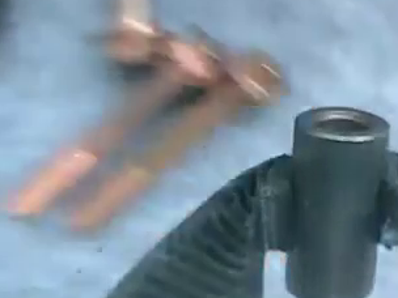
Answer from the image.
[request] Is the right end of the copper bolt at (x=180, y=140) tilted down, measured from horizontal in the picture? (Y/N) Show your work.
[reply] Ends: right (x=273, y=63); left (x=73, y=228)
Result: N
